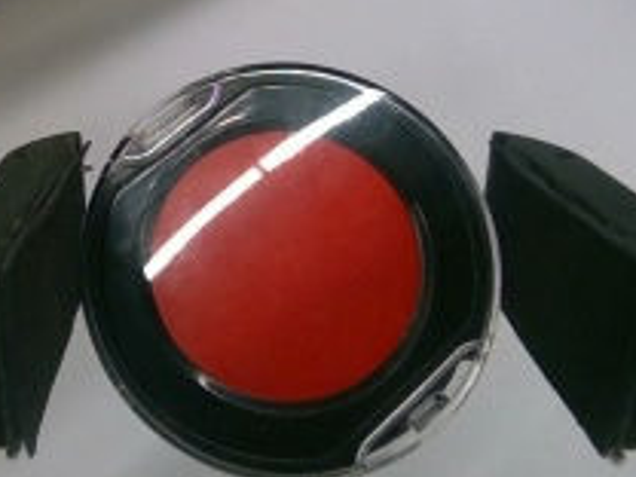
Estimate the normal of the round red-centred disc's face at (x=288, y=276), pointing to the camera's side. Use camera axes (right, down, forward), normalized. x=0.15, y=-0.19, z=-0.97
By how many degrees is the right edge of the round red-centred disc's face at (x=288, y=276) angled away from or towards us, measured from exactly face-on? 6 degrees away from us
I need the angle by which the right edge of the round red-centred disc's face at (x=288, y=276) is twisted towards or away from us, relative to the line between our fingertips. 0 degrees
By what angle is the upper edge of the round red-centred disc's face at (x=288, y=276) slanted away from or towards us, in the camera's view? 8 degrees away from us
